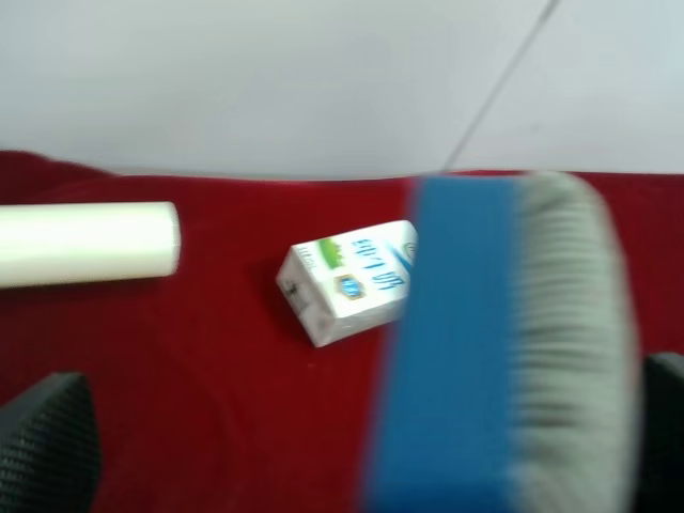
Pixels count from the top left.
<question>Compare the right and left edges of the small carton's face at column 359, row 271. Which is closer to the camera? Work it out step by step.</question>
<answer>Normal (right, down, forward): [0.35, -0.60, -0.72]
Result: Left</answer>
